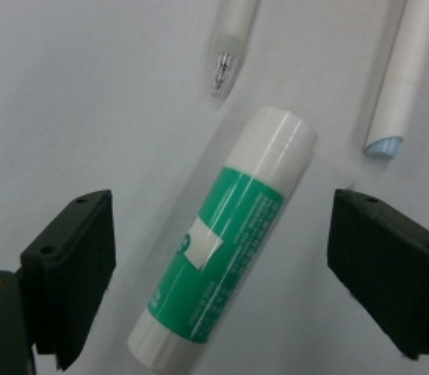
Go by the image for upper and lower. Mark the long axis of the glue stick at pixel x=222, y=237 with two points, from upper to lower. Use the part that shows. x=288, y=112 and x=151, y=370
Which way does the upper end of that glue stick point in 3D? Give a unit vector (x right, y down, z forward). [0.47, -0.88, 0.07]
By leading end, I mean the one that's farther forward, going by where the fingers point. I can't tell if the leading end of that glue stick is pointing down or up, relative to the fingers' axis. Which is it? Up
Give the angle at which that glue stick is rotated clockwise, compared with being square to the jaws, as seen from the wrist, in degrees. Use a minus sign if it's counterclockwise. 30
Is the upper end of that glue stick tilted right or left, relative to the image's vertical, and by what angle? Right by 28 degrees
